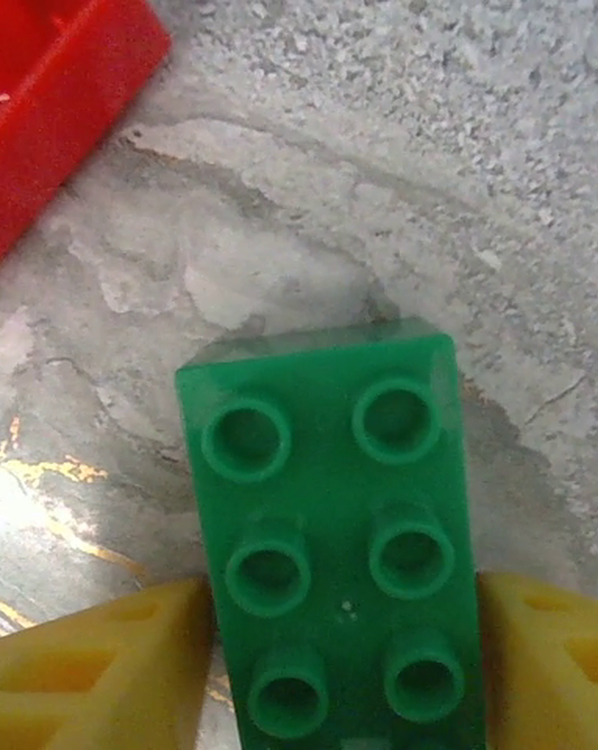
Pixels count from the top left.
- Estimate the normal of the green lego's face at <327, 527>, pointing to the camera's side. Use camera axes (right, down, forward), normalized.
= x=-0.04, y=0.18, z=-0.98
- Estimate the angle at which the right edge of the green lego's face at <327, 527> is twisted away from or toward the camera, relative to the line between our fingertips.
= 1° away from the camera
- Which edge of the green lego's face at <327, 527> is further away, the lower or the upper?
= The lower edge
